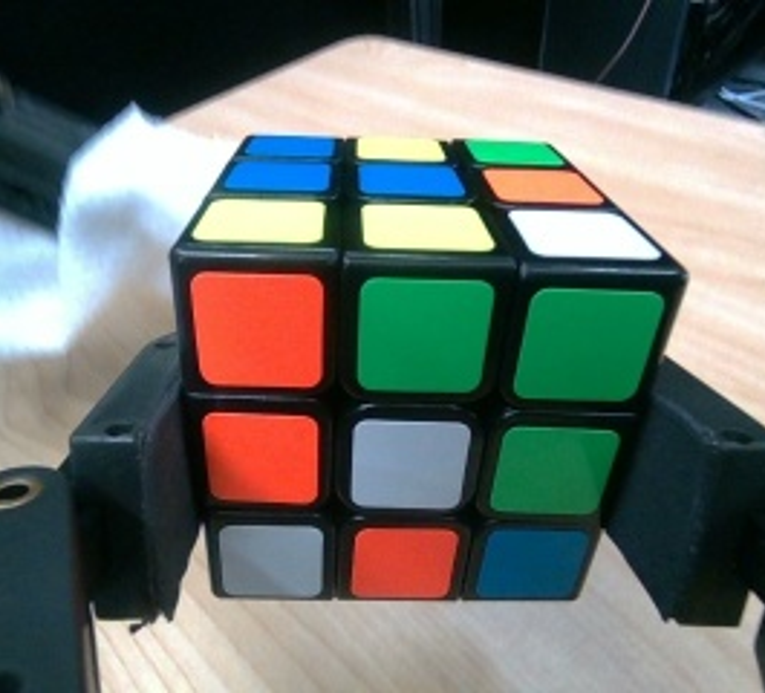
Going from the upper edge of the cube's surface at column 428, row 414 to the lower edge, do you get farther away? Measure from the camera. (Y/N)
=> Y
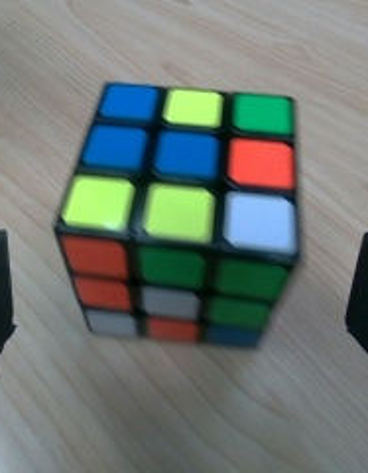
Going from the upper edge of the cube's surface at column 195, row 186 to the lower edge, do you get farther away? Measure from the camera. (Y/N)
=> N
